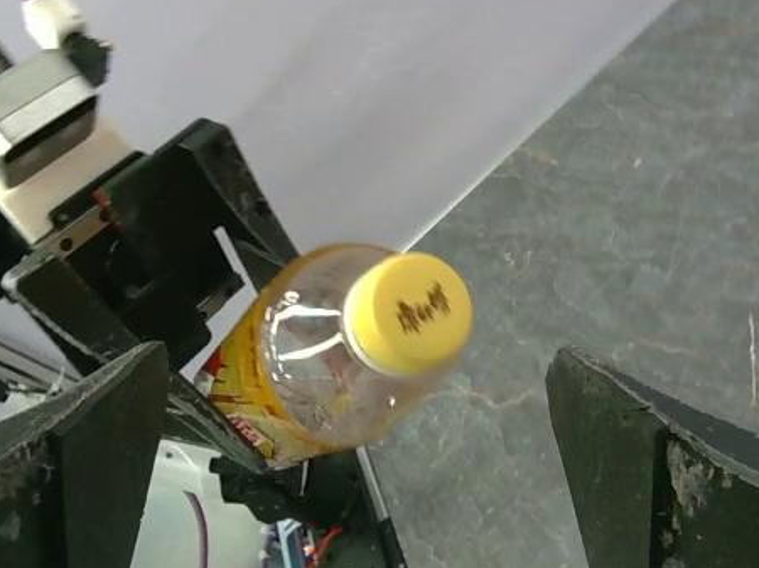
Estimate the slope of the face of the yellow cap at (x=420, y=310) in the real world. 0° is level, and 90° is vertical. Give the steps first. Normal (right, down, forward): [0.40, -0.15, -0.90]
Up: [-0.64, -0.51, -0.58]
Result: 70°
